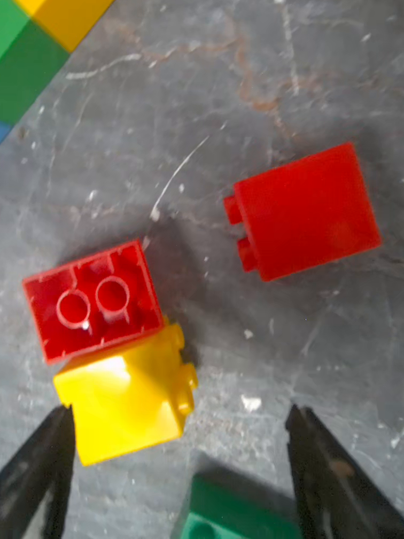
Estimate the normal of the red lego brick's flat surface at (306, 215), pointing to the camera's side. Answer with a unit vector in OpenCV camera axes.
(-0.08, 0.17, -0.98)
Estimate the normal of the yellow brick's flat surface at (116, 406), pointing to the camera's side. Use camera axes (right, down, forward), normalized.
(-0.08, 0.20, -0.98)
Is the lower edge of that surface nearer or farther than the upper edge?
Farther.
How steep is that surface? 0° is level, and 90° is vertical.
1°.
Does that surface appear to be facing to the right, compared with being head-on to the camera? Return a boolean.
False
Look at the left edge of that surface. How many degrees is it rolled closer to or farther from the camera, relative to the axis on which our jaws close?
Farther from the camera by 7°.
